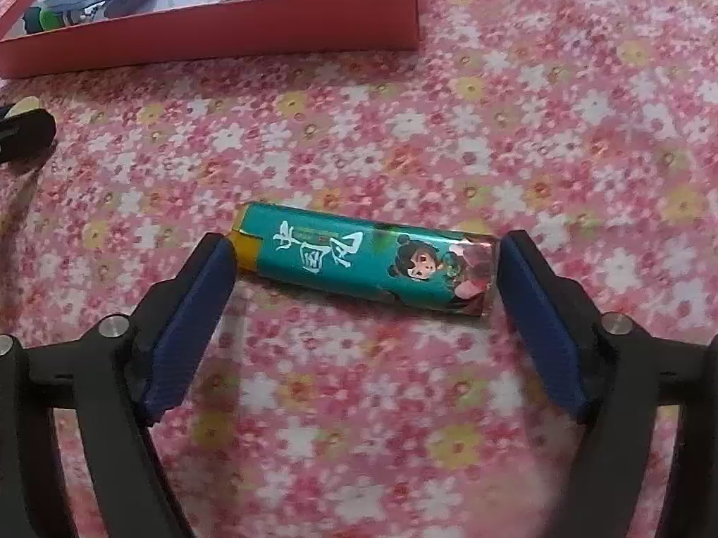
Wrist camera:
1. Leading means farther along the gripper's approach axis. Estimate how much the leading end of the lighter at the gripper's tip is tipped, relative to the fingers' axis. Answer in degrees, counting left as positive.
74
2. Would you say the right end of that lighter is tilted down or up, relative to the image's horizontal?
down
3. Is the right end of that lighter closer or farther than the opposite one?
closer
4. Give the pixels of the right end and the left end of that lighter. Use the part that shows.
(494, 280) and (230, 231)
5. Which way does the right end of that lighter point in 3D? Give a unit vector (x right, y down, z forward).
[0.96, 0.19, -0.23]
